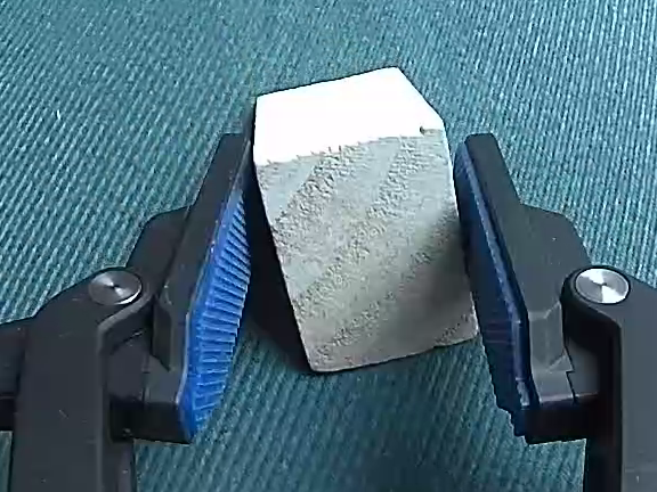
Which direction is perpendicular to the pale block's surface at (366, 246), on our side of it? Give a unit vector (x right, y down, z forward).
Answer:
(0.10, 0.32, -0.94)
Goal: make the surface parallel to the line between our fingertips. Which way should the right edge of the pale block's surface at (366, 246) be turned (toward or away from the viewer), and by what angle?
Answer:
turn it toward the viewer by 8 degrees
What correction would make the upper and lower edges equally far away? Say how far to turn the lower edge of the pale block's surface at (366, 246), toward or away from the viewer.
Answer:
turn it toward the viewer by 19 degrees
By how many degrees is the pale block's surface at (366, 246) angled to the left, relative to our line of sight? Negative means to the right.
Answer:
-9
